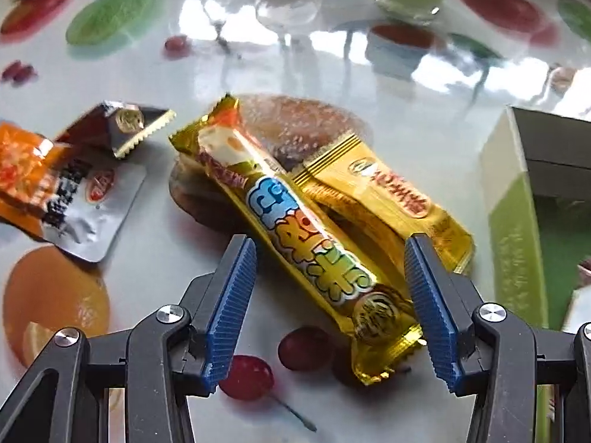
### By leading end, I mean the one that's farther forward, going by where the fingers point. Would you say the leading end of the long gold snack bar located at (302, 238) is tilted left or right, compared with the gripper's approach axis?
Left

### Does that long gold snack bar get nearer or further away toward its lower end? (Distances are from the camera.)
Nearer

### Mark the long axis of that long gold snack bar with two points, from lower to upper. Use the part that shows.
(415, 352) and (196, 116)

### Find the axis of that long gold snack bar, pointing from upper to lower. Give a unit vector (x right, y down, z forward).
[0.65, 0.70, -0.30]

